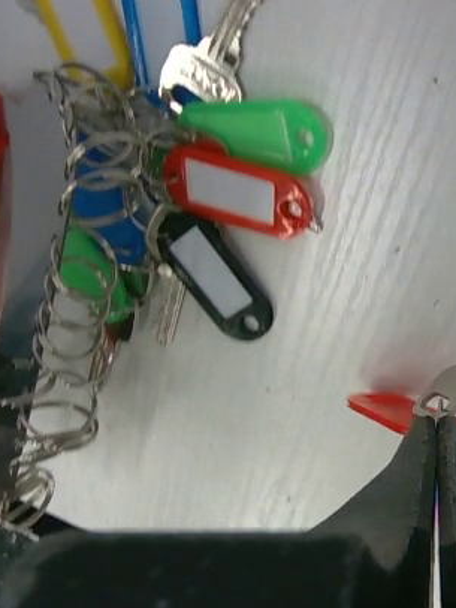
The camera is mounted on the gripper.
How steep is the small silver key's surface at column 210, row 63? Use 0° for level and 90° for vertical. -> 10 deg
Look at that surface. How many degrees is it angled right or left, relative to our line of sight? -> 23 deg left
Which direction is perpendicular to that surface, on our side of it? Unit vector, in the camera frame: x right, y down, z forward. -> x=-0.37, y=0.23, z=-0.90
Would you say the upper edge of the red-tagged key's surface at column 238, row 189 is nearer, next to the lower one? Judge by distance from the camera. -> yes
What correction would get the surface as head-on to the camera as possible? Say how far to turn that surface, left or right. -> turn it 30 deg right
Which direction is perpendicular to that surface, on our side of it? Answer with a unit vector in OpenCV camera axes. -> x=-0.48, y=0.46, z=-0.75
